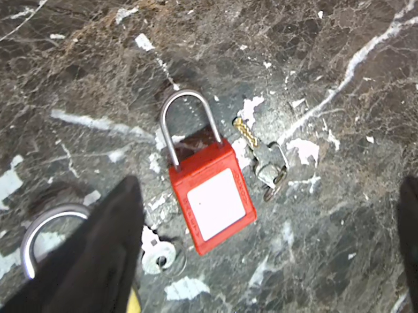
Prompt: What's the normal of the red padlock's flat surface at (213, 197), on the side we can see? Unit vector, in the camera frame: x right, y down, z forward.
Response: (0.24, 0.36, -0.90)

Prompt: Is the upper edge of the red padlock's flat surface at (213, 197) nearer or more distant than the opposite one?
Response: Nearer

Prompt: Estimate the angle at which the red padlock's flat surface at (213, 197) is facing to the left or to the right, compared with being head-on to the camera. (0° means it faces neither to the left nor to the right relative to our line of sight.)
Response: To the right by 16 degrees

